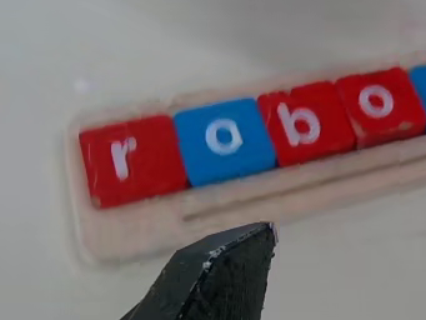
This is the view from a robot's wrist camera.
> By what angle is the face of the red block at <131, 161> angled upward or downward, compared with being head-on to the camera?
Up by 28 degrees.
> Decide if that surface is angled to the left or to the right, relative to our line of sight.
Left.
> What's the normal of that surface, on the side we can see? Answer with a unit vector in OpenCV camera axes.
x=-0.17, y=-0.46, z=-0.87
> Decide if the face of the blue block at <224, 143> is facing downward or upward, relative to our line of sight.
Up.
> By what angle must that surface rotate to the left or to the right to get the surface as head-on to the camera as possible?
Turn it right by 6 degrees.
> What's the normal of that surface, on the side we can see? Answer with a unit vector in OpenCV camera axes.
x=-0.11, y=-0.44, z=-0.89
